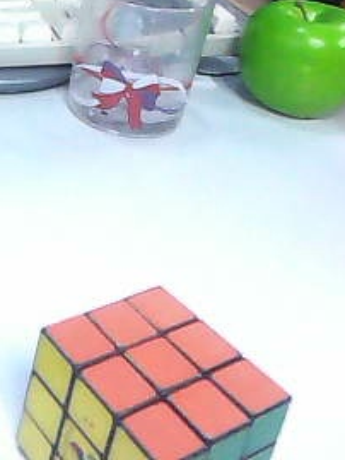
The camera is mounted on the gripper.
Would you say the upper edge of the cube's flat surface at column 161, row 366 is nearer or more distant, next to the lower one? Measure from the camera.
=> More distant.
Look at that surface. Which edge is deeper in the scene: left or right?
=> The right edge.
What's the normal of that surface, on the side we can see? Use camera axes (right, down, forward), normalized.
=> x=0.22, y=-0.79, z=-0.57
